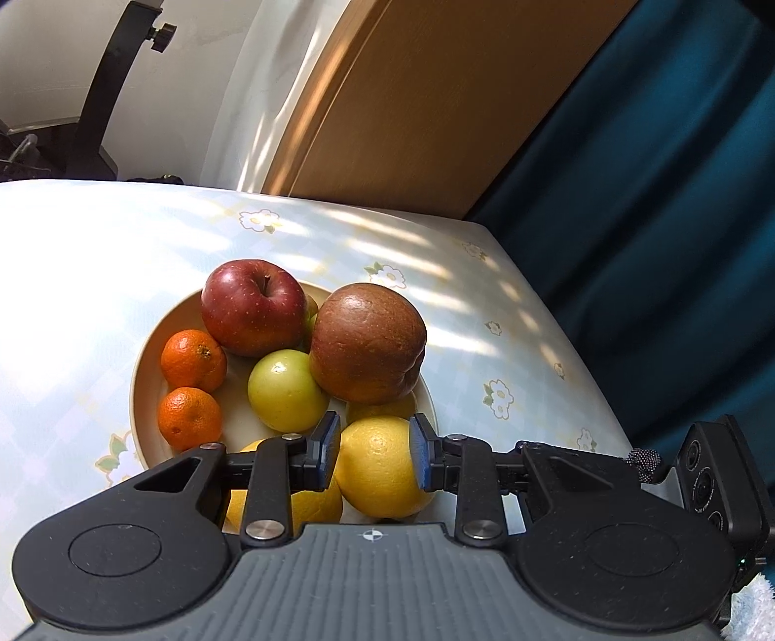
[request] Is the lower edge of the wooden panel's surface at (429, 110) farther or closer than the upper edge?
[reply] Farther.
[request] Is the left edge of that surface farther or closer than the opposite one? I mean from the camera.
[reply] Closer.
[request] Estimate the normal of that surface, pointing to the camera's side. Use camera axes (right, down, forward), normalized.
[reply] [0.39, 0.80, -0.44]
